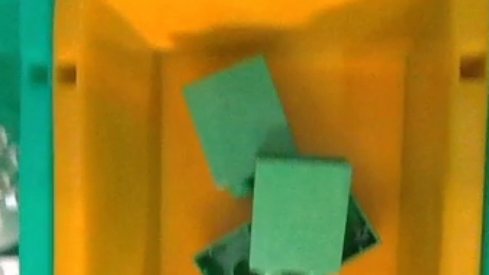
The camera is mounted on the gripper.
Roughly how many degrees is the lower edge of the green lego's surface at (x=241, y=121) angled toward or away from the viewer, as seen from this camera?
Toward by 10 degrees

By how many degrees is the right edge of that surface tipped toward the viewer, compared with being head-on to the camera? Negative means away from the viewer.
4

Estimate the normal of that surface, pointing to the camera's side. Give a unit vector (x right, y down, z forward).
x=-0.07, y=-0.14, z=-0.99

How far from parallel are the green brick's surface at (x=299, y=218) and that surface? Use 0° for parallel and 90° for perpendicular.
6 degrees

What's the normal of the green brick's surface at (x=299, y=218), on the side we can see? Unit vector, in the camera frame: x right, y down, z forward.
x=-0.08, y=-0.03, z=-1.00

